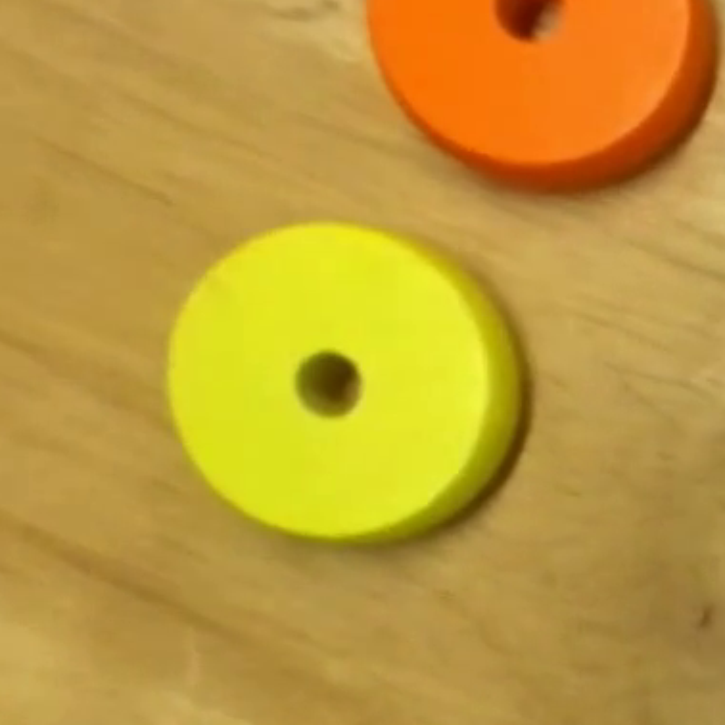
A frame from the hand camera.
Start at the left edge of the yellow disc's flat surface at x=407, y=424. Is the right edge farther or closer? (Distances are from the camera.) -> closer
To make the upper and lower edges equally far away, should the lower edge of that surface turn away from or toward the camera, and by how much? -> turn it away from the camera by 2 degrees
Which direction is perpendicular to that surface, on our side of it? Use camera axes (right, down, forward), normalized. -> [-0.39, -0.06, -0.92]
